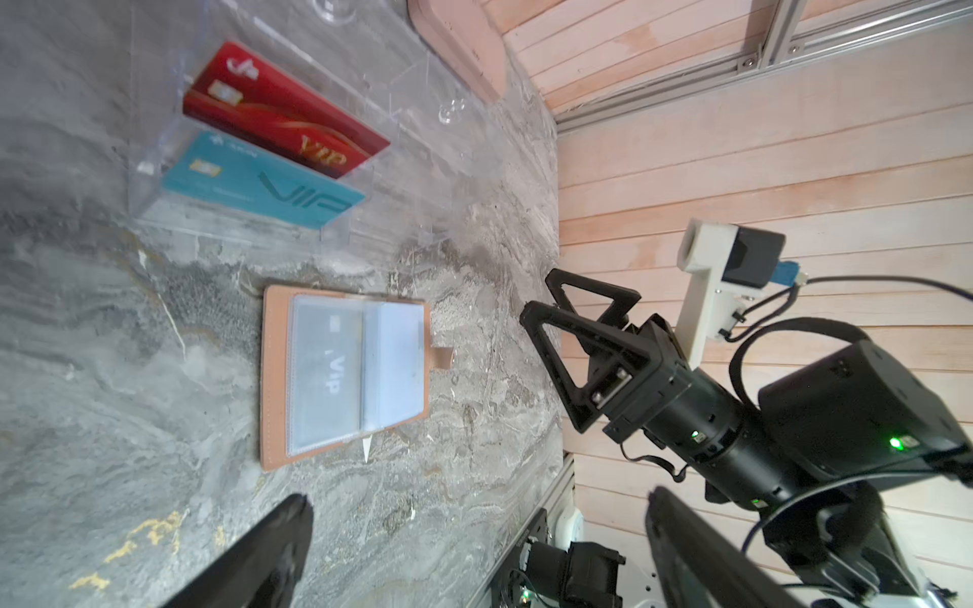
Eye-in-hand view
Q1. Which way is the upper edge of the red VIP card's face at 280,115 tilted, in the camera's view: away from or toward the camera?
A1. toward

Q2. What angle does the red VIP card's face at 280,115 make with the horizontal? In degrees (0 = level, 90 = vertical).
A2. 75°

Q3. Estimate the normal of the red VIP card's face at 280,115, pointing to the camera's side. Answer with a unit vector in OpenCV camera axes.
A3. [0.25, 0.96, -0.16]

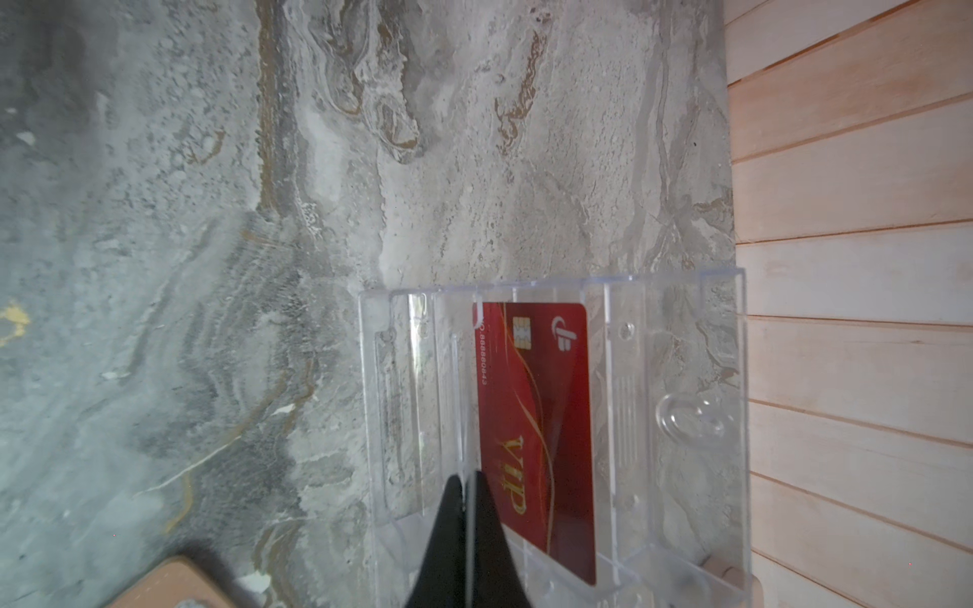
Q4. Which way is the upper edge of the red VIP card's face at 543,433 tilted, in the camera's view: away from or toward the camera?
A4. toward

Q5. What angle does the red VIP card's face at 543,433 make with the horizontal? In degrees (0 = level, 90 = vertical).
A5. 73°

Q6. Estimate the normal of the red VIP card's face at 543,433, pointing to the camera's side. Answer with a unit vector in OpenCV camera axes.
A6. [-0.68, 0.08, -0.73]

